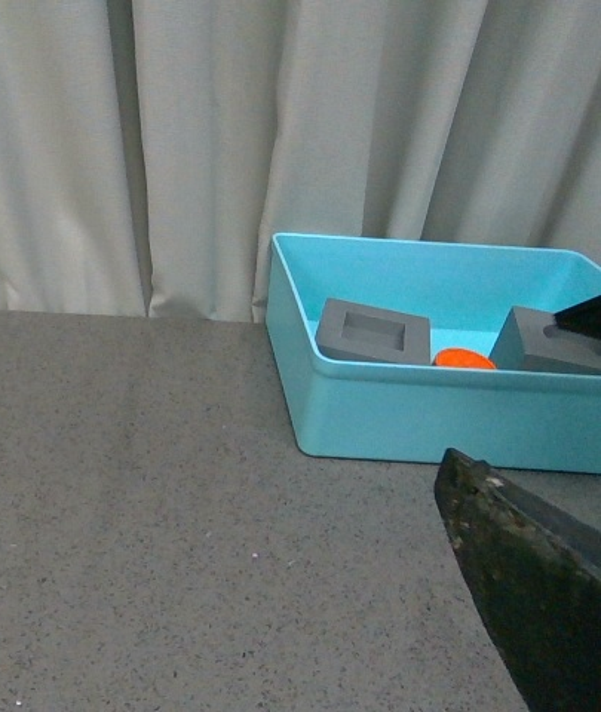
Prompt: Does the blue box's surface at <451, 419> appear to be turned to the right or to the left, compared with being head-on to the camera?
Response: to the right

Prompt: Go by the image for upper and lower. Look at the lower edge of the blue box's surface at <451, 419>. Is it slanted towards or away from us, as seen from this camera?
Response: away from us

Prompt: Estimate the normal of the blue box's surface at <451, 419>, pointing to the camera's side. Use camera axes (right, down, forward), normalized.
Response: [0.16, 0.64, -0.75]

